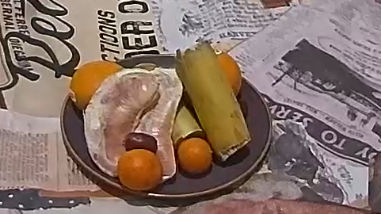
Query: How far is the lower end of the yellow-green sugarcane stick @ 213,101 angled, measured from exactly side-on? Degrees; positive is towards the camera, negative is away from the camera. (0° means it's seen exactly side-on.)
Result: 0
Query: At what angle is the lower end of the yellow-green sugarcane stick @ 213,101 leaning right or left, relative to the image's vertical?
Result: 22 degrees right.
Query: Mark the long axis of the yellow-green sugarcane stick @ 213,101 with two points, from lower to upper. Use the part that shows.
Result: 235,156 and 191,46
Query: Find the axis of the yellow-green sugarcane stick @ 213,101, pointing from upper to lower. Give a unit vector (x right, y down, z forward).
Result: (0.34, 0.94, 0.00)
